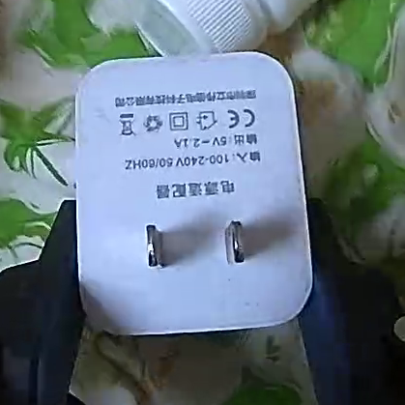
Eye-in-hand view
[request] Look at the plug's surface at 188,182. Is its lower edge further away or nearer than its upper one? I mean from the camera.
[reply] Nearer.
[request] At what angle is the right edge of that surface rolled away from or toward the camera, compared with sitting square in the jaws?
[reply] 2° toward.
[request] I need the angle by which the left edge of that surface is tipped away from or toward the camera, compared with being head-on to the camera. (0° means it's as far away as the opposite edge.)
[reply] 2° away.
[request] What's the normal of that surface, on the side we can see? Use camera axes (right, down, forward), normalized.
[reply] [-0.01, -0.21, -0.98]
